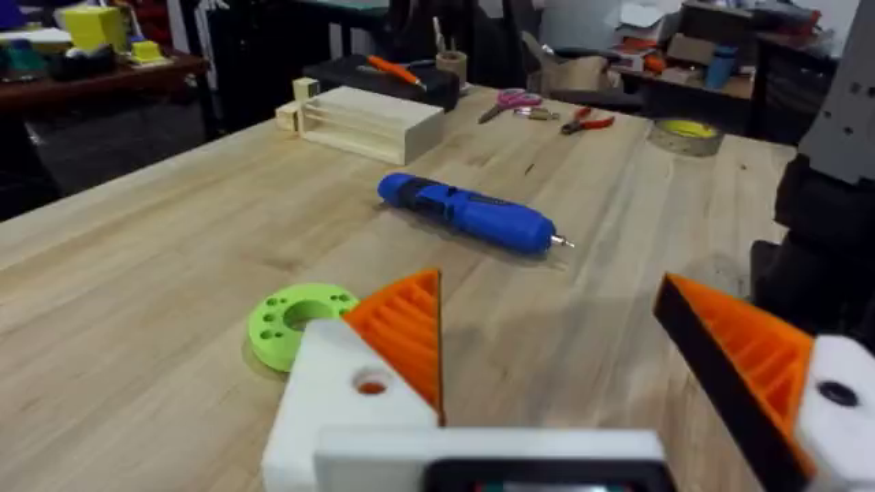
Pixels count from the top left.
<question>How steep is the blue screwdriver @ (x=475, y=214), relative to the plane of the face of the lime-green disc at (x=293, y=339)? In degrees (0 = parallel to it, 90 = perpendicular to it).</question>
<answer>1°</answer>
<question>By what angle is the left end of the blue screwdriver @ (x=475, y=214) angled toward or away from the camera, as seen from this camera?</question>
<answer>away by 24°</answer>
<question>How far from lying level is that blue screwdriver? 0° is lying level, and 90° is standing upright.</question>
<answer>1°</answer>
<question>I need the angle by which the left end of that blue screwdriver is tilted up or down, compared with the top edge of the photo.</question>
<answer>up by 19°</answer>
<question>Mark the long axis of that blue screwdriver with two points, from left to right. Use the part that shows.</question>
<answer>(x=379, y=182) and (x=573, y=247)</answer>
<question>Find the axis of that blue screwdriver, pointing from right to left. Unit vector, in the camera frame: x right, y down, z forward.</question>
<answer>[-0.84, -0.32, 0.44]</answer>
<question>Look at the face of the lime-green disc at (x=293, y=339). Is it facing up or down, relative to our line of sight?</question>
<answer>up</answer>
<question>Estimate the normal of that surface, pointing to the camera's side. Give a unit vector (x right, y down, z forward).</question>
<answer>[0.06, -0.83, -0.55]</answer>
